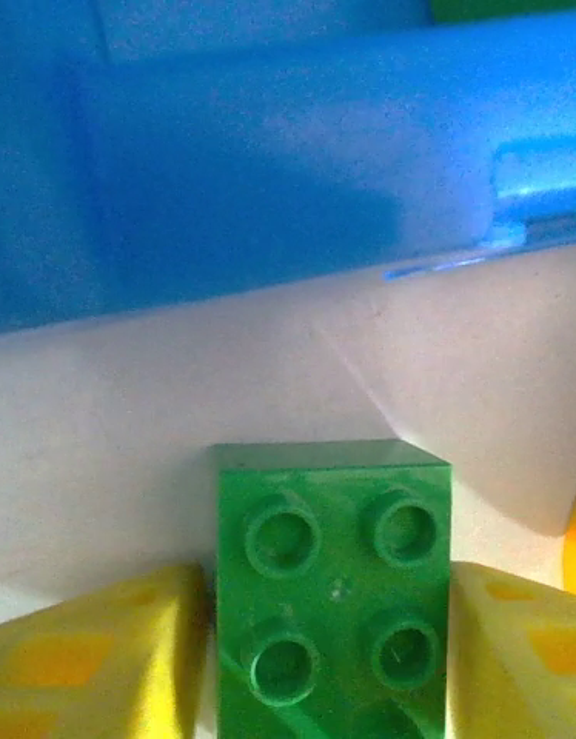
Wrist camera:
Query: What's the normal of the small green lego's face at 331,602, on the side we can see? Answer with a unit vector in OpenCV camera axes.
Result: [0.06, 0.10, -0.99]
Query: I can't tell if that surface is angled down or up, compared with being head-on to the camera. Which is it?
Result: down
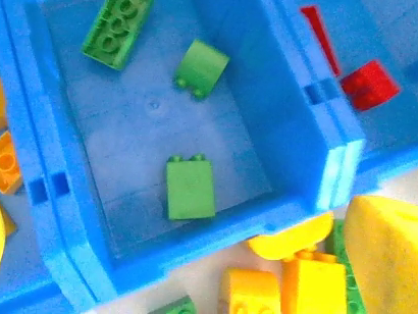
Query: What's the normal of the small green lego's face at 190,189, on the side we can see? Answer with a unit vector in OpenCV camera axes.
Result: [0.16, -0.10, -0.98]
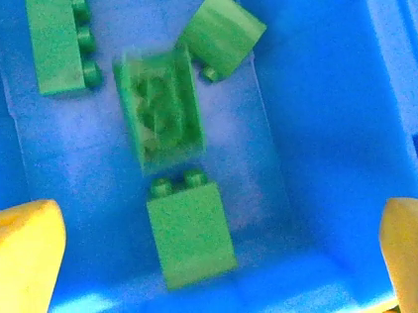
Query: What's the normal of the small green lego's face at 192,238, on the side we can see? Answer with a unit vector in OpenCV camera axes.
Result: [0.15, 0.08, -0.99]
